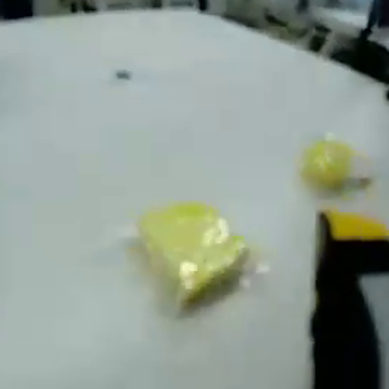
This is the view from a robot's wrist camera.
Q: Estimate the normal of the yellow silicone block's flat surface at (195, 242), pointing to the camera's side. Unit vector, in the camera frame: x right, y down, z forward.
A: x=0.19, y=-0.67, z=-0.72
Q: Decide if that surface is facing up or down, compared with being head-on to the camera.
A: Up
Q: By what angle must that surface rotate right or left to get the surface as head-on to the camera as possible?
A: Turn it left by 14 degrees
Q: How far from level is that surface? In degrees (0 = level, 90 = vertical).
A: 2 degrees
